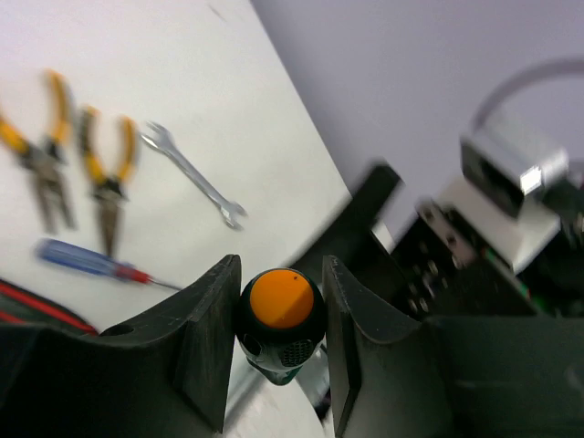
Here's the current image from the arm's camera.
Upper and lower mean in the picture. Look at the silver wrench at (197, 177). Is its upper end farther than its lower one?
No
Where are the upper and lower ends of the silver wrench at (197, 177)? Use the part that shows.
(145, 125) and (244, 225)
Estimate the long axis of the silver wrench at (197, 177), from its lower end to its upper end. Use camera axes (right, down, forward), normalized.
[-0.61, -0.68, -0.40]
